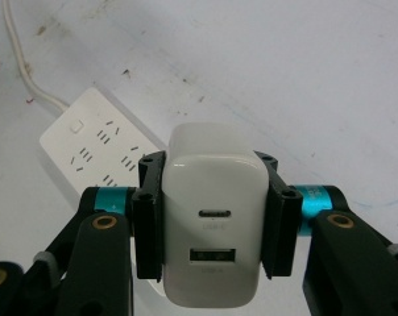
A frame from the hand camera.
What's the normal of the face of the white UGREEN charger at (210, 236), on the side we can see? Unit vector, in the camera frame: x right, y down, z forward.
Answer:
x=0.07, y=0.28, z=-0.96
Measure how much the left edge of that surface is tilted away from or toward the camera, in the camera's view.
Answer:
7° toward
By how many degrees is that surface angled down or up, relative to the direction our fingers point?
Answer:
2° up
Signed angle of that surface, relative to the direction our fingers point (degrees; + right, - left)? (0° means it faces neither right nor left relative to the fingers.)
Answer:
-1
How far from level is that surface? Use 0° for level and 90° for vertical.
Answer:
37°
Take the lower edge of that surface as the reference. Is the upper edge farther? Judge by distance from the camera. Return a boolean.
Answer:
false
